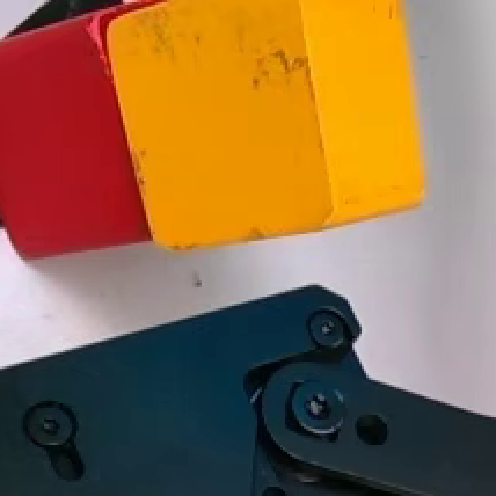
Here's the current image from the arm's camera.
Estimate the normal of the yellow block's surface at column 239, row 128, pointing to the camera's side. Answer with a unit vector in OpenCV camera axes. [-0.56, 0.24, -0.79]
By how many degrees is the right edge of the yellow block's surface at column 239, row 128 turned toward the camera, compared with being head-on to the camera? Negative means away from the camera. 35
